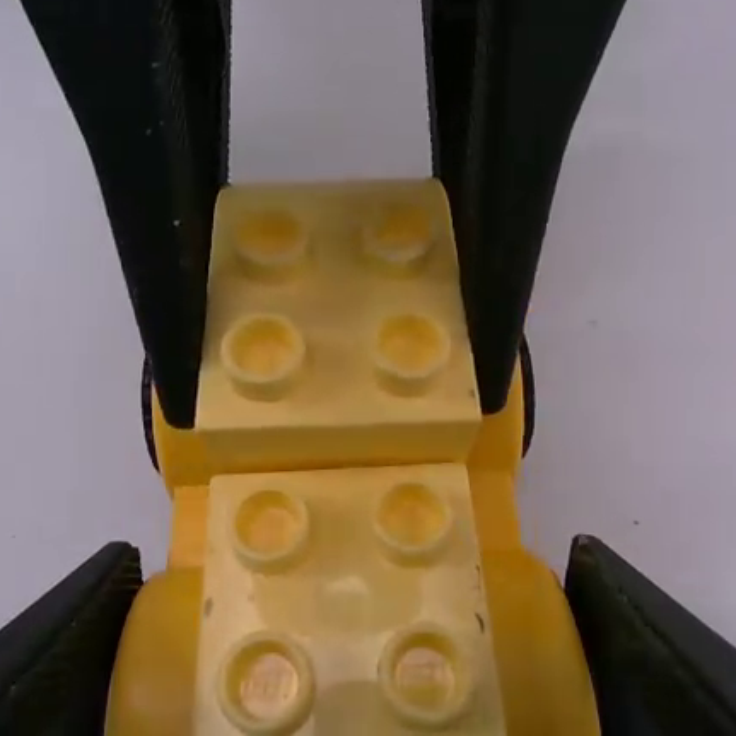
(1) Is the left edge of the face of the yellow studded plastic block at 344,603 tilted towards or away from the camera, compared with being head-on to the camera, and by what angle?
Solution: away by 2°
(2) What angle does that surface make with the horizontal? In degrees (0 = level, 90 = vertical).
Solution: 2°
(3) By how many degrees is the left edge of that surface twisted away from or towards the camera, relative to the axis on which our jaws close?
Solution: away by 1°
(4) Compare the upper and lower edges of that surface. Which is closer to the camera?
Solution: lower
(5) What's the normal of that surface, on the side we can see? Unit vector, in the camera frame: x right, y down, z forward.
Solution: [0.00, -0.50, -0.87]
